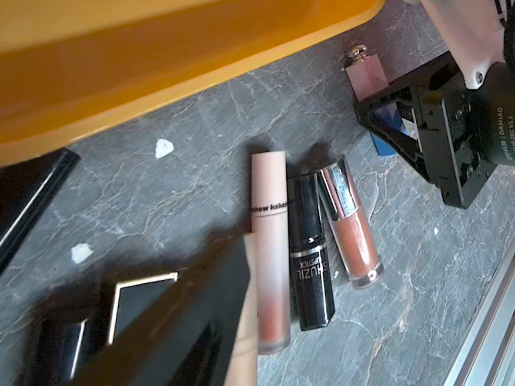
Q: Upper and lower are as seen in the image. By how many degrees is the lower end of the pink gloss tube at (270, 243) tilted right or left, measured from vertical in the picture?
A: right by 2 degrees
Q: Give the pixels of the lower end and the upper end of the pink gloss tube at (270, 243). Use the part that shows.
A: (275, 352) and (266, 151)
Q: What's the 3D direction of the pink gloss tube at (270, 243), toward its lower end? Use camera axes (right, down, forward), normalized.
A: (0.10, 0.99, 0.06)
